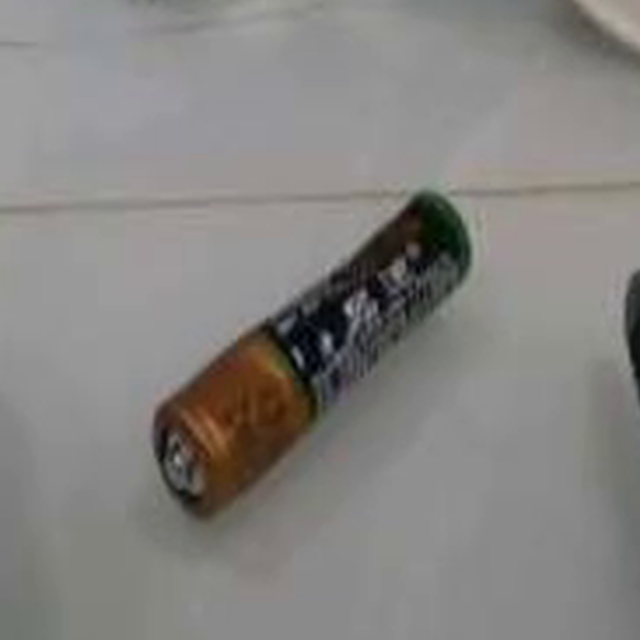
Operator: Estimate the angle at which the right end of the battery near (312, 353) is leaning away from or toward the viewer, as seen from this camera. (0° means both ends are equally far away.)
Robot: 37 deg away
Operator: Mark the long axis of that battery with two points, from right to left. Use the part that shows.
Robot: (463, 218) and (164, 485)
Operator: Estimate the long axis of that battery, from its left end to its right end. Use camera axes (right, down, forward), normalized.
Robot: (0.67, -0.44, 0.60)
